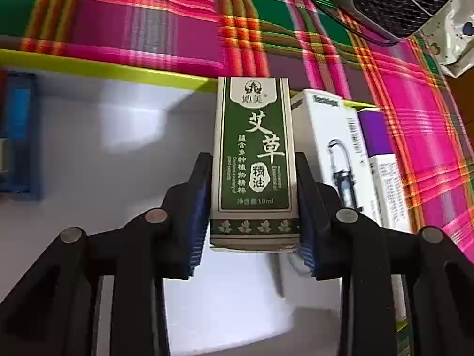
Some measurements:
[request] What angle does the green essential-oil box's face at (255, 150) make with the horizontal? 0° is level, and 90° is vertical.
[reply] 26°.
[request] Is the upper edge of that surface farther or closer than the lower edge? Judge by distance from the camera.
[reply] Farther.
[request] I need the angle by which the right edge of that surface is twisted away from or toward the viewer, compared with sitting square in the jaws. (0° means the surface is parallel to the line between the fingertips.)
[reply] 0°.
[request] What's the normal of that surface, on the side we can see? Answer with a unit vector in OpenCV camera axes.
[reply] (-0.03, -0.28, -0.96)
